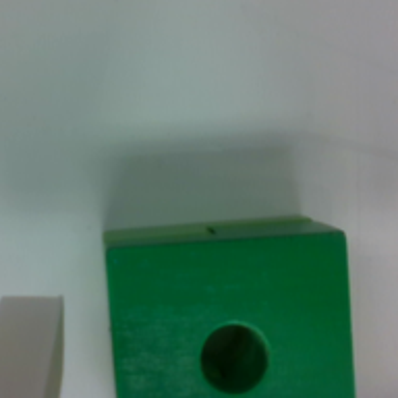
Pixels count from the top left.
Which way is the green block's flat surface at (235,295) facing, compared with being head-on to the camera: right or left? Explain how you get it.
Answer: Normal (right, down, forward): (0.18, 0.10, -0.98)
Result: Right
